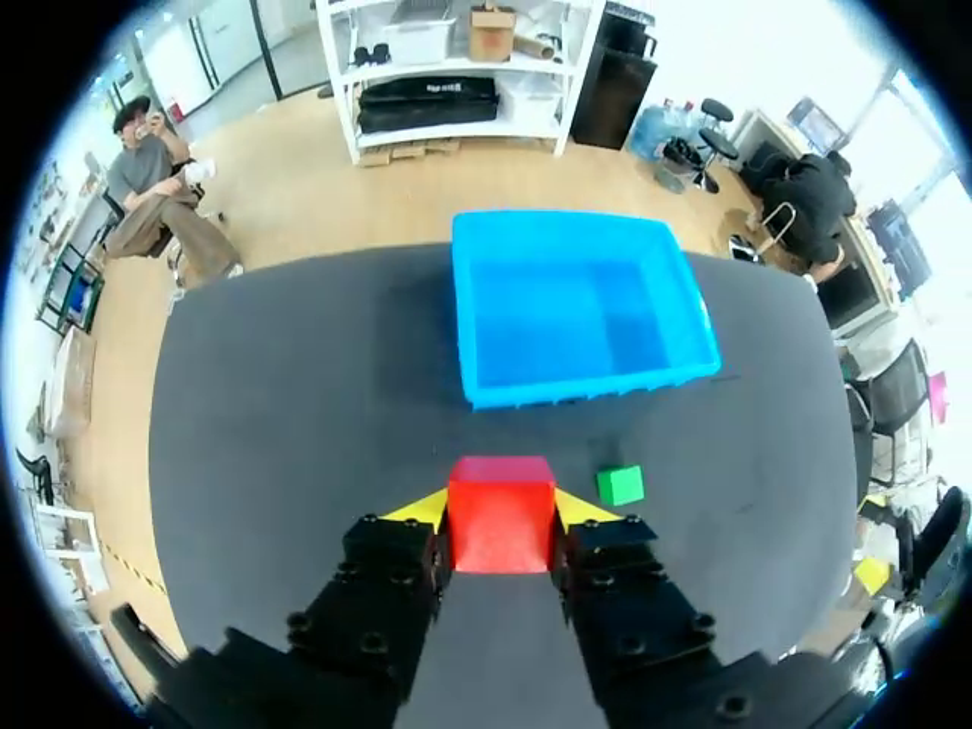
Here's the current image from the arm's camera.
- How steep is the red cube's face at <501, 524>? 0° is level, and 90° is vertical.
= 22°.
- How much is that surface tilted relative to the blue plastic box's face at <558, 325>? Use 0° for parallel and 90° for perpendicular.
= 21°.
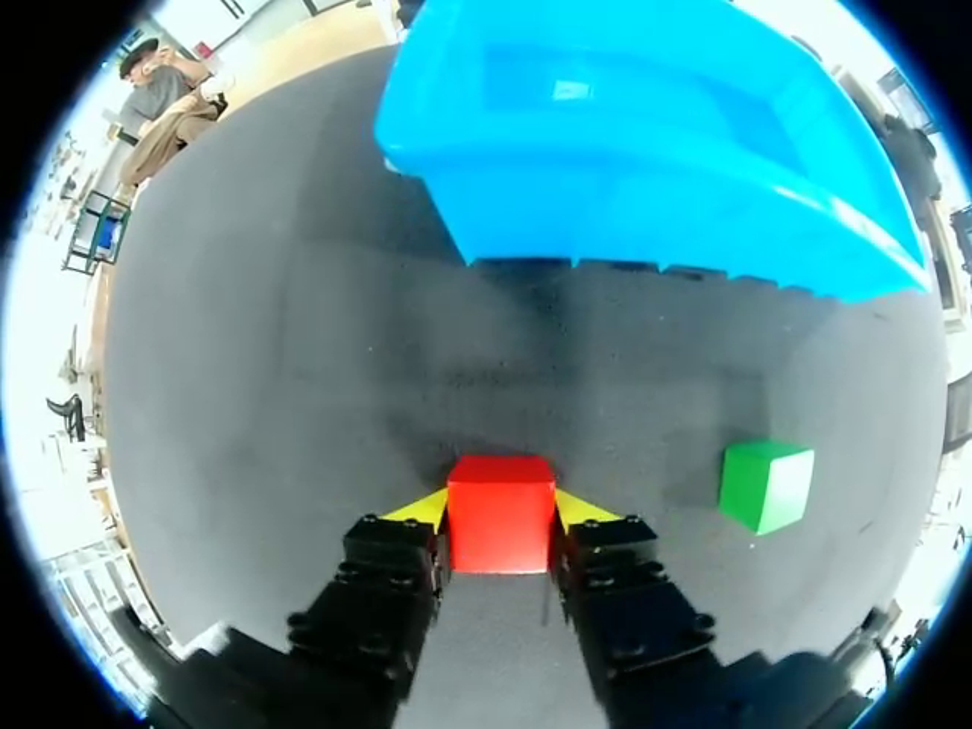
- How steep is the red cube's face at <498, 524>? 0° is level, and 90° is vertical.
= 2°.
